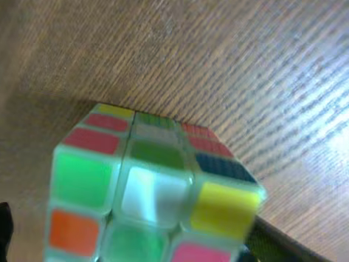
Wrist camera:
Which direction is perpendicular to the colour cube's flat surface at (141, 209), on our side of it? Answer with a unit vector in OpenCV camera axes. (0.10, 0.29, -0.95)
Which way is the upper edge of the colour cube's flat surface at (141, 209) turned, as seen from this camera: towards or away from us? towards us
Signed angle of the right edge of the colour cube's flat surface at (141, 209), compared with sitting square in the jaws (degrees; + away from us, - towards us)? -8
